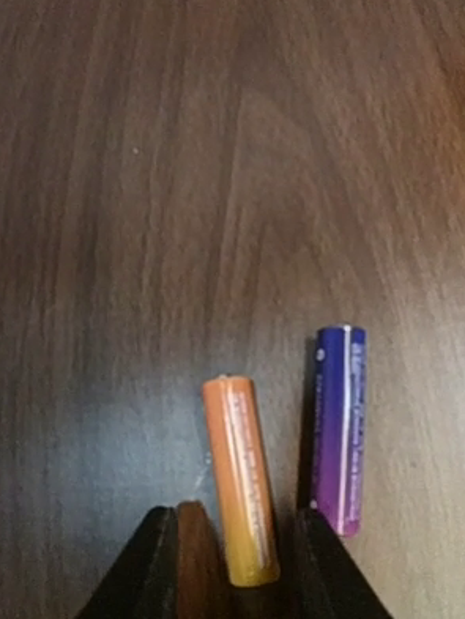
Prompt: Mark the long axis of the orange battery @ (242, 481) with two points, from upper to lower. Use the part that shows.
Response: (227, 375) and (257, 587)

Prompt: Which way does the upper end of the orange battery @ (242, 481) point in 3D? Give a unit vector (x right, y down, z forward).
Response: x=-0.14, y=-0.96, z=0.23

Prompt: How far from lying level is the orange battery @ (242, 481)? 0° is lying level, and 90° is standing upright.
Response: 3°

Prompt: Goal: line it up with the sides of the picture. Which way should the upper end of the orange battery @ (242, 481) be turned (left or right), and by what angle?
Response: turn it right by 8°

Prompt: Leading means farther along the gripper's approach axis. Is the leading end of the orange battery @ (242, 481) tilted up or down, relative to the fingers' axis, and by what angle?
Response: up by 47°

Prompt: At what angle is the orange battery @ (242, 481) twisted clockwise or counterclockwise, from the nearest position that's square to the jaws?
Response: counterclockwise by 11°

